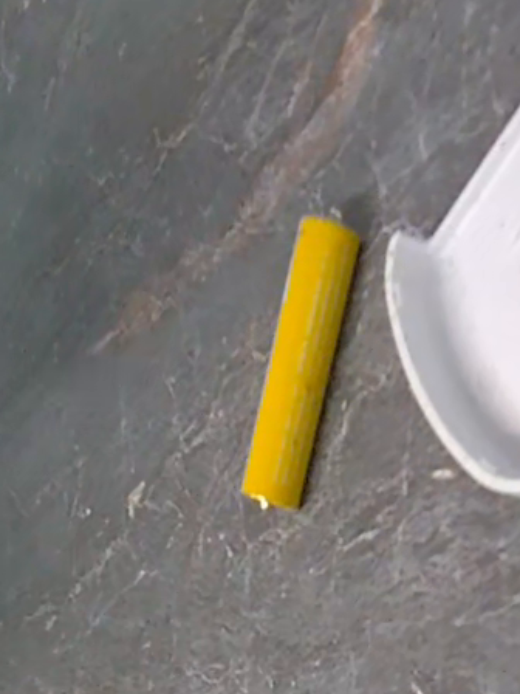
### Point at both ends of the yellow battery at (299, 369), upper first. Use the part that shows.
(333, 219) and (267, 507)

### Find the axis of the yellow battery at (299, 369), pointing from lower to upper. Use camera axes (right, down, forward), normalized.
(0.26, -0.96, 0.11)

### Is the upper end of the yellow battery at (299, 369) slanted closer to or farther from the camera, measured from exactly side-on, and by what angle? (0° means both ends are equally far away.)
6° farther from the camera

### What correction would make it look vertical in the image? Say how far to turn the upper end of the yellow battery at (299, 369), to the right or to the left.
turn it 13° to the left

